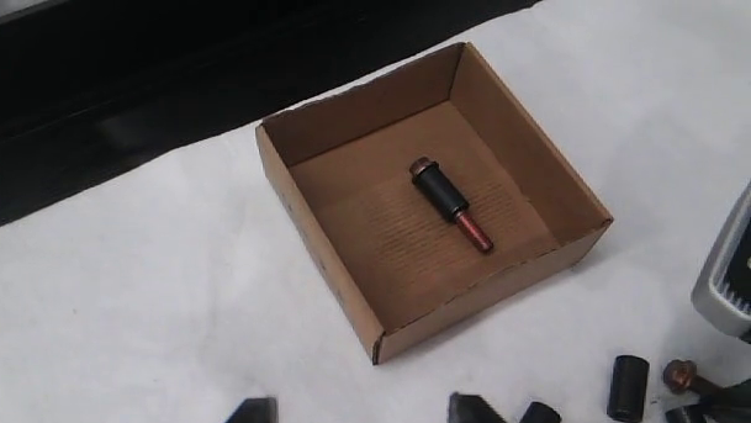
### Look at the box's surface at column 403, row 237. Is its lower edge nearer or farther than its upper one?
nearer

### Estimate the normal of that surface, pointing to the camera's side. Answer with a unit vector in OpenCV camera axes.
[0.03, -0.49, -0.87]

